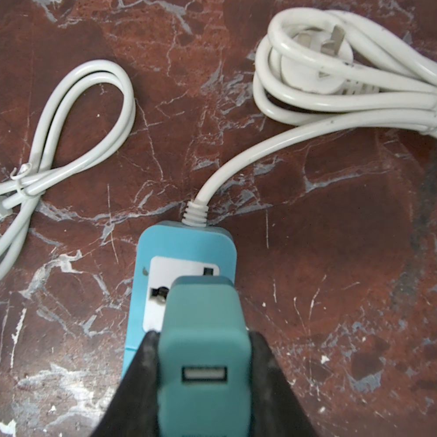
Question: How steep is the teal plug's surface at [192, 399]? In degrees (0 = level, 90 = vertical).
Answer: 5 degrees

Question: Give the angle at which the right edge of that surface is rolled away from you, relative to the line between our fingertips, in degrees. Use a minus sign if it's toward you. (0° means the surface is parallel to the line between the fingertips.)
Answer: 1

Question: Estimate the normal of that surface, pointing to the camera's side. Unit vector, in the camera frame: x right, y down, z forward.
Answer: x=0.10, y=0.05, z=-0.99

